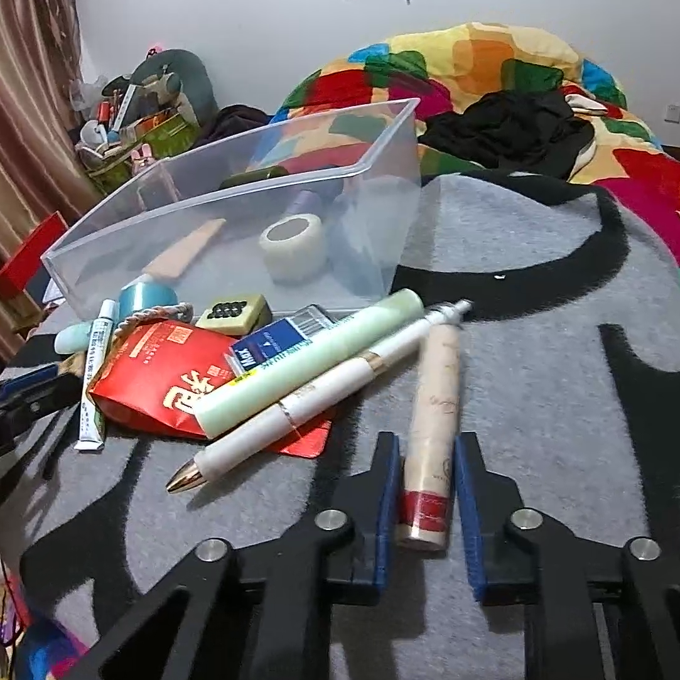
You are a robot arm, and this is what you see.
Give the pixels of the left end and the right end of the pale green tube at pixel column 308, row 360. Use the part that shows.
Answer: column 199, row 424 and column 420, row 299
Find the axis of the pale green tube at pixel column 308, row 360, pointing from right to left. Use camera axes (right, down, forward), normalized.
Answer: (-0.81, 0.44, -0.37)
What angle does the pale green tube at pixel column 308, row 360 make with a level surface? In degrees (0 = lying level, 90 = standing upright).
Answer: 8°.
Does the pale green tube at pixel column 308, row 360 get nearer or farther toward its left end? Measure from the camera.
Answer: Nearer.
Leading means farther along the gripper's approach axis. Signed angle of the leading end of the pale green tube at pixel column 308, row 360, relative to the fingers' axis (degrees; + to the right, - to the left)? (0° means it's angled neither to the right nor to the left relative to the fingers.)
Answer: 49
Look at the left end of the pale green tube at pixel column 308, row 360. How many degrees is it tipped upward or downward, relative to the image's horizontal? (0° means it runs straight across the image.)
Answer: 29° downward.
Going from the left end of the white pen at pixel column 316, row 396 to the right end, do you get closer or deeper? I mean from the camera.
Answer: Deeper.
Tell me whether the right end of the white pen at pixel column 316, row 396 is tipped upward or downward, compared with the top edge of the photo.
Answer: Upward.
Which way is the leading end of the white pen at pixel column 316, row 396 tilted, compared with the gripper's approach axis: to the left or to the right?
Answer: To the right.
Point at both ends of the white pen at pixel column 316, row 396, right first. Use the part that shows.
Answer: column 468, row 299 and column 168, row 493
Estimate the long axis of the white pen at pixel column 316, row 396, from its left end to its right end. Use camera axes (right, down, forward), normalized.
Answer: (0.82, -0.48, 0.31)
